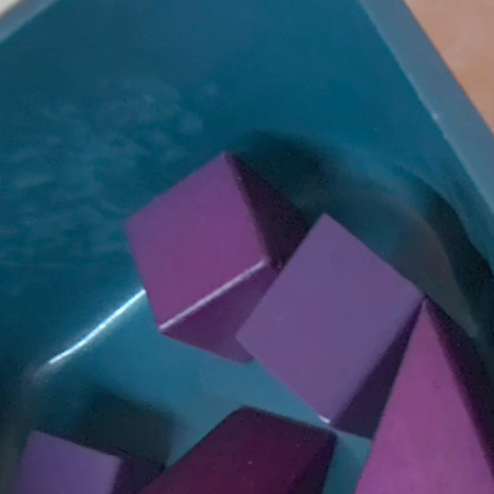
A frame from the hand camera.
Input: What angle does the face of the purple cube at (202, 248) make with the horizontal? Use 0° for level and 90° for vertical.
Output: 2 degrees.
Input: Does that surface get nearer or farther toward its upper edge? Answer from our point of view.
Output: Farther.
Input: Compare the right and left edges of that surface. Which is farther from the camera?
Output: Left.
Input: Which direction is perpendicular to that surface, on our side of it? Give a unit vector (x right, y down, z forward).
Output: x=-0.52, y=-0.36, z=-0.78
